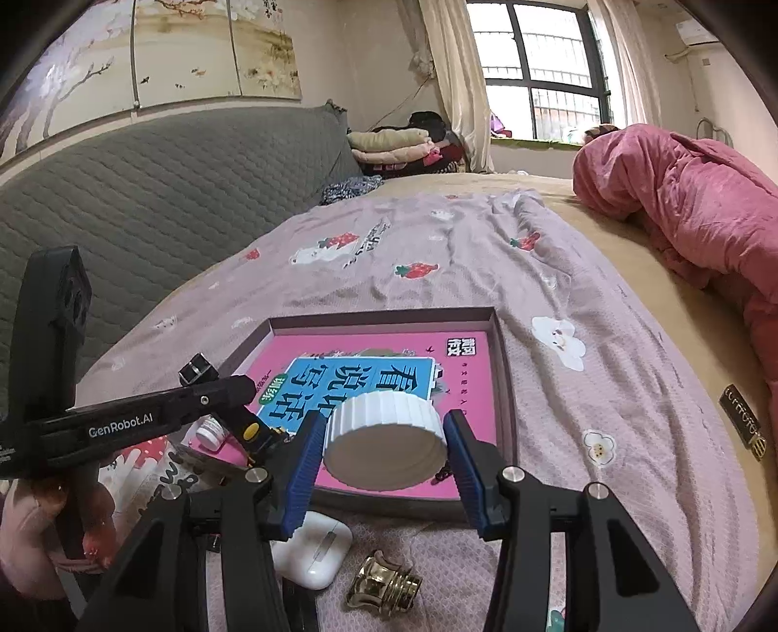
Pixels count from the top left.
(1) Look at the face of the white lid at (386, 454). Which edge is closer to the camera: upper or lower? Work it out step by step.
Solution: Normal (right, down, forward): [0.06, 0.44, -0.90]
Result: upper
